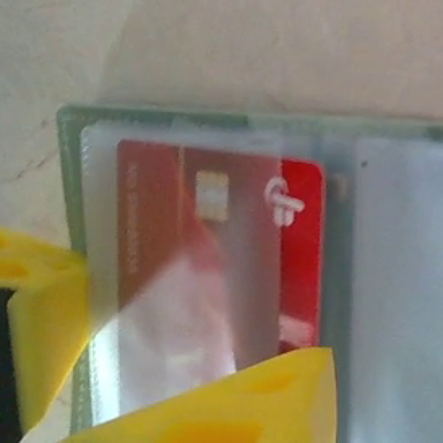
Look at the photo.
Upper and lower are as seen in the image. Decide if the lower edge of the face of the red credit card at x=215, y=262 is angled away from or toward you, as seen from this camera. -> away
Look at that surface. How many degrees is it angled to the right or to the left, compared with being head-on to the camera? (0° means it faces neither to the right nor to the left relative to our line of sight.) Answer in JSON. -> {"direction": "left", "degrees": 35}
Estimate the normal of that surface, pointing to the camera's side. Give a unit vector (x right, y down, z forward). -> [-0.55, 0.25, -0.80]
